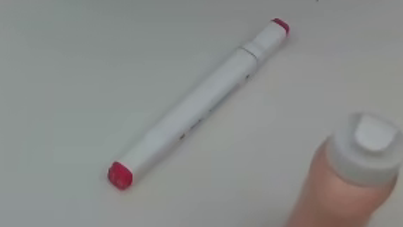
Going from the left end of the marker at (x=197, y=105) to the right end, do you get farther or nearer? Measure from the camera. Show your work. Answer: Ends: right (x=285, y=23); left (x=113, y=184)
Axis, left to right (right, down, forward): x=0.61, y=-0.58, z=0.54
Result: farther
